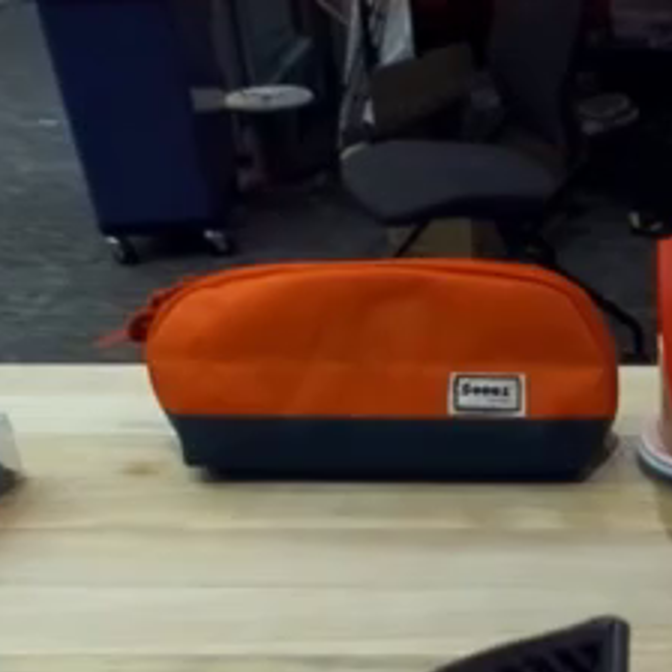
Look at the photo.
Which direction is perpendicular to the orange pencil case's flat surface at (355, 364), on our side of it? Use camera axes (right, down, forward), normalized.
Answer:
(-0.24, 0.06, -0.97)
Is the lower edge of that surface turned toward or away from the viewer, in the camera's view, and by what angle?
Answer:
5° away
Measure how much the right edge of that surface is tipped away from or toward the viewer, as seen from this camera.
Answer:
13° toward
